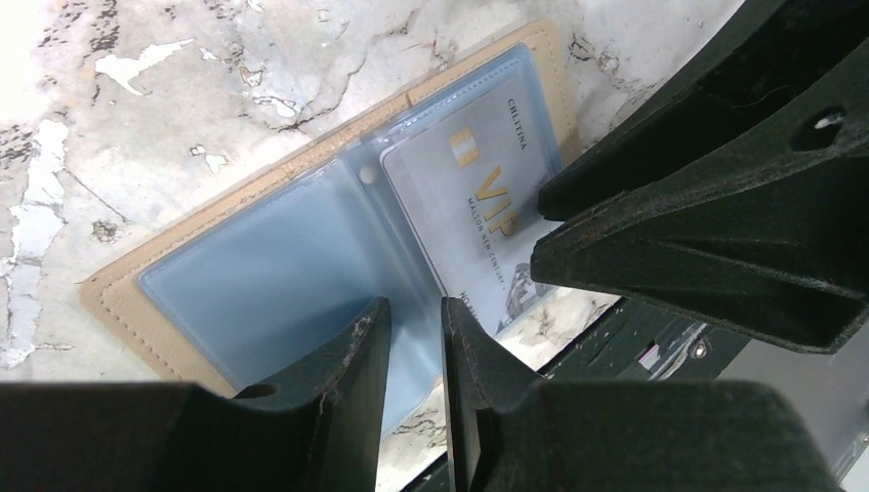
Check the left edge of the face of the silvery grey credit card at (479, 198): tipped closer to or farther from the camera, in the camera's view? closer
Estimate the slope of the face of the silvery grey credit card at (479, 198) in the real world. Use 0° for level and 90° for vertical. 1 deg
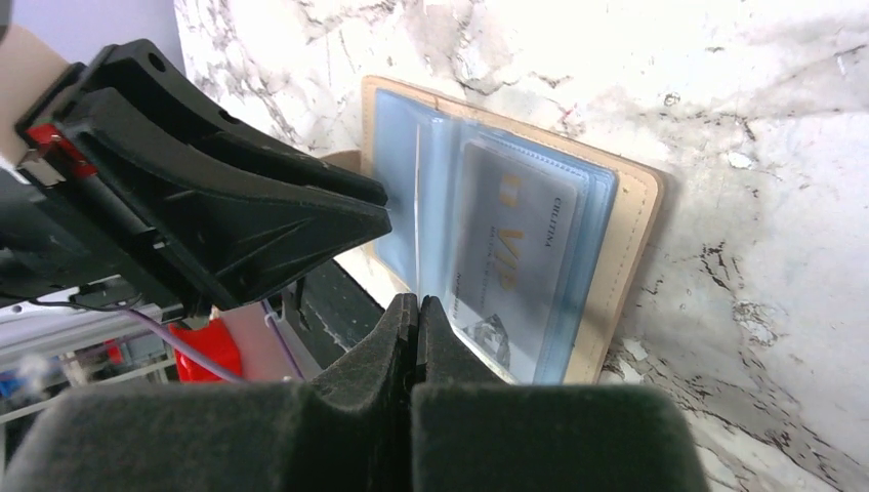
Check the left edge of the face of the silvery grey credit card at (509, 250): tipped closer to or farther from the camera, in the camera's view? farther
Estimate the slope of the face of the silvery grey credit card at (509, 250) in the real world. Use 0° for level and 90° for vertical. 2 deg
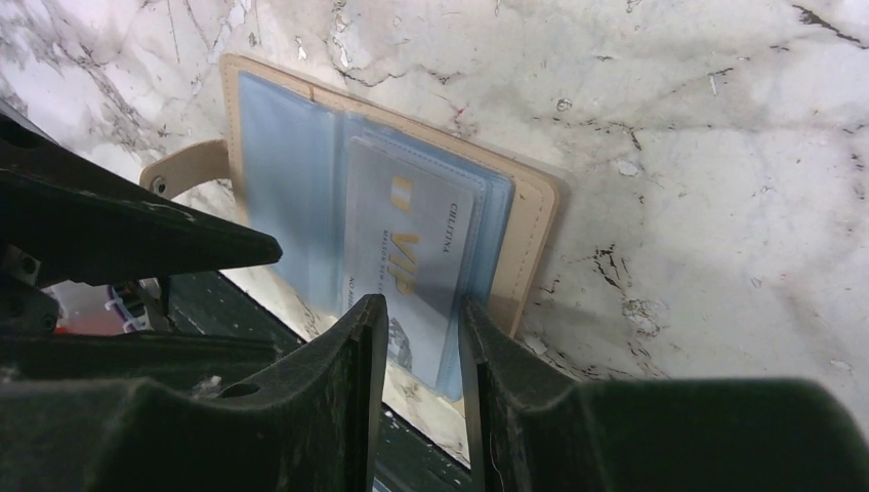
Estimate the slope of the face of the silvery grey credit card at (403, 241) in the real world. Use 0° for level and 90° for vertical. 2 deg
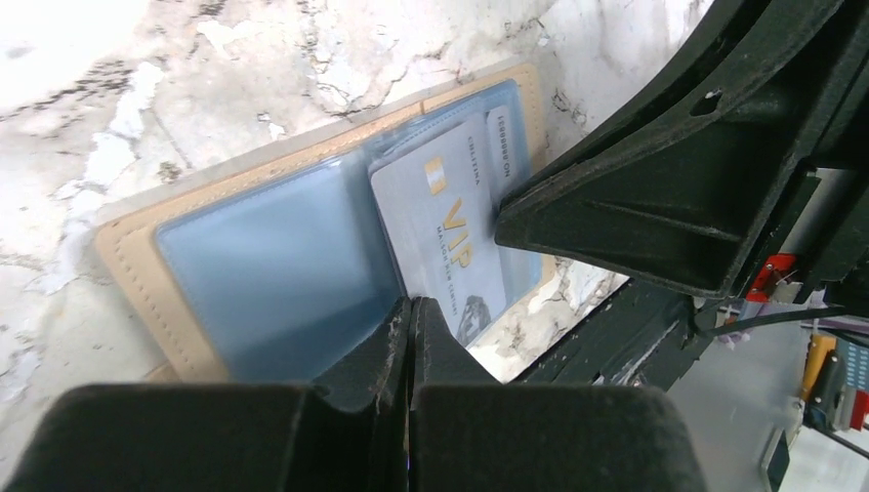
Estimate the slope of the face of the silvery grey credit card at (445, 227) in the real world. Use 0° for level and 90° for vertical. 3 deg
